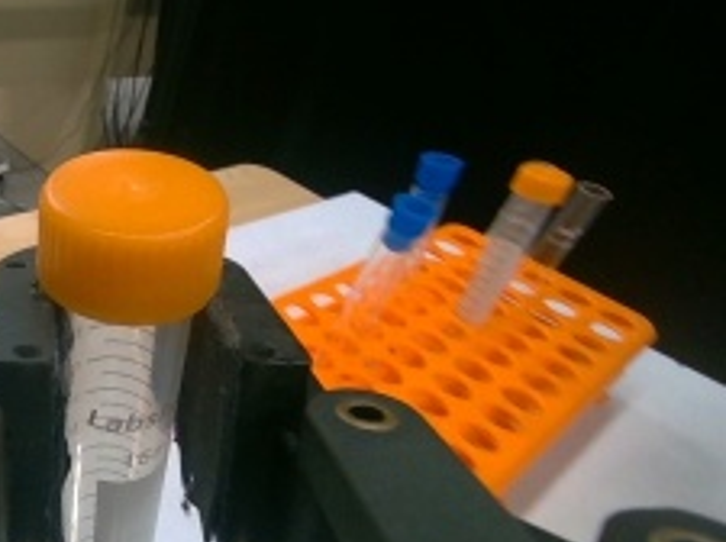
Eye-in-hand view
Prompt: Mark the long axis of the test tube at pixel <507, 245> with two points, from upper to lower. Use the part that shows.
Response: <551, 164> and <467, 321>

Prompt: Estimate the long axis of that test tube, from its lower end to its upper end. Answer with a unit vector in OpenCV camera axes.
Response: (0.31, -0.84, -0.45)

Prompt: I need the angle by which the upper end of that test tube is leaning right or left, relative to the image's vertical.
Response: right by 28°

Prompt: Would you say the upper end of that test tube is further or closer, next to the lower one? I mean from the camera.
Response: closer

